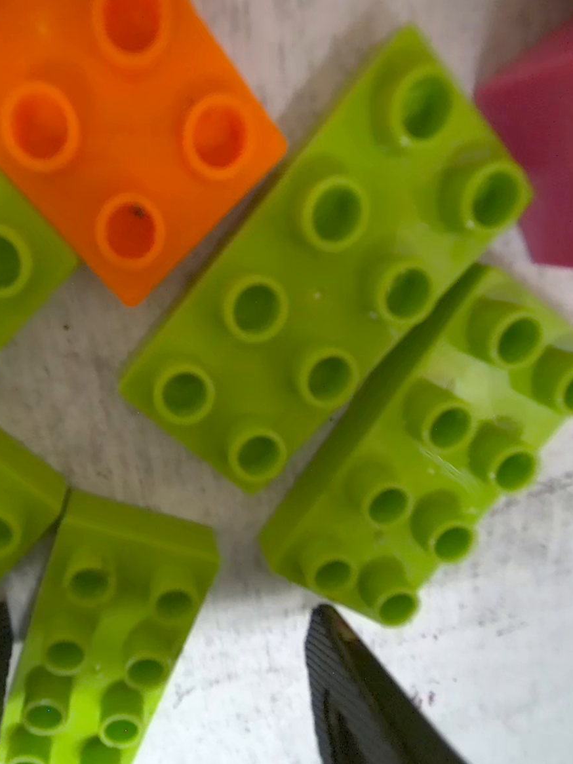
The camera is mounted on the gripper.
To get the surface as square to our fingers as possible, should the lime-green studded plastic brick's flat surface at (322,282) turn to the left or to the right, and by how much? Turn it left by 2°.
